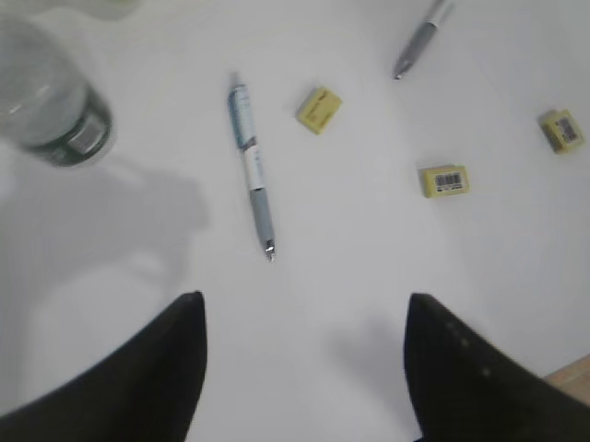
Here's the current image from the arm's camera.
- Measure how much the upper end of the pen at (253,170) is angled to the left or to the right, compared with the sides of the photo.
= left by 12°
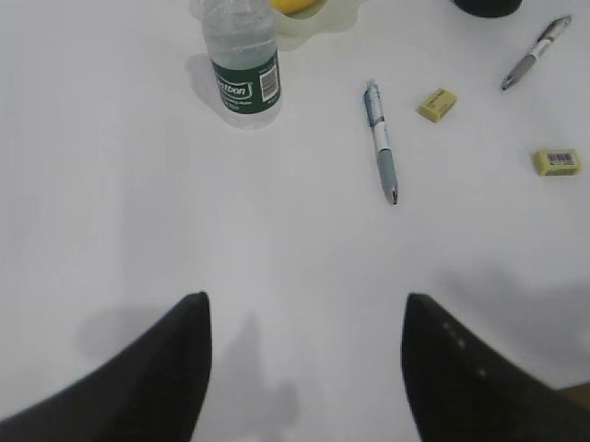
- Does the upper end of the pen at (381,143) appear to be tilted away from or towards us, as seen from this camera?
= away
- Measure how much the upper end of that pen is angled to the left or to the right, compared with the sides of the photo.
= left by 12°
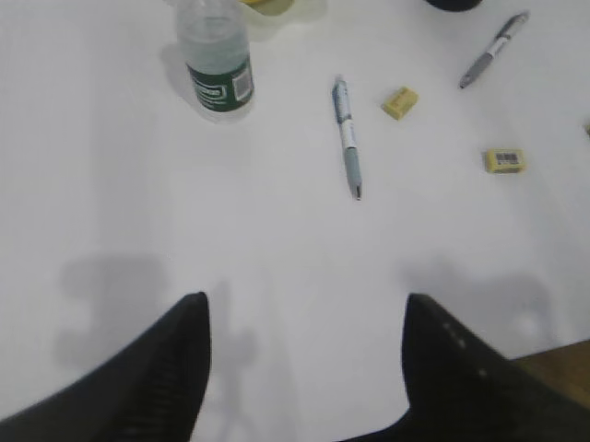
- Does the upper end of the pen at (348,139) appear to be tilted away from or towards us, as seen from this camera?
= away
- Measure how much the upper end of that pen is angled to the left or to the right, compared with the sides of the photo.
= left by 9°
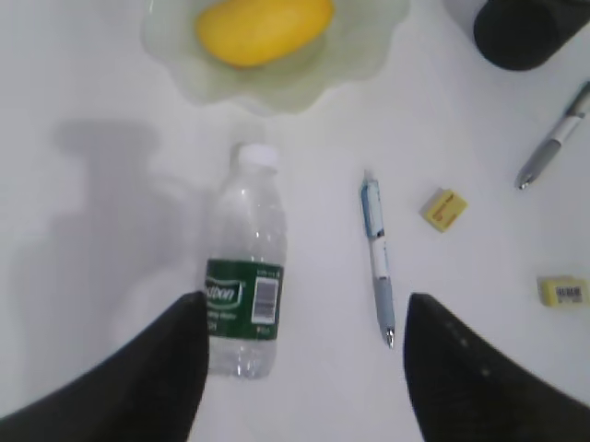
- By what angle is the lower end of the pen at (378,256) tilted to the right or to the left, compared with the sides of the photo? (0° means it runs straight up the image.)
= right by 7°
